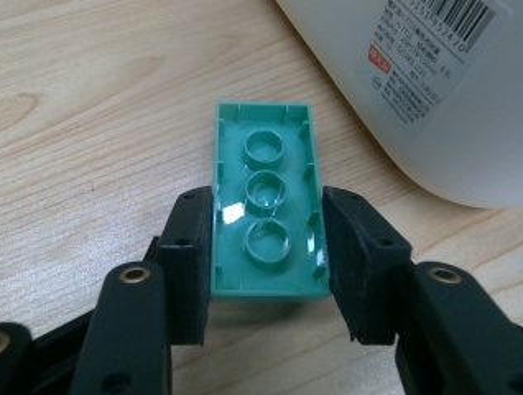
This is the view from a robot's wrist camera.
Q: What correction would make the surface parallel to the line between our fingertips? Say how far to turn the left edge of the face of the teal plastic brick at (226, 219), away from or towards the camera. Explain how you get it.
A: Normal (right, down, forward): [0.11, -0.43, -0.90]
Line between the fingertips: [1.00, 0.00, 0.08]
Result: turn it 2 degrees away from the camera
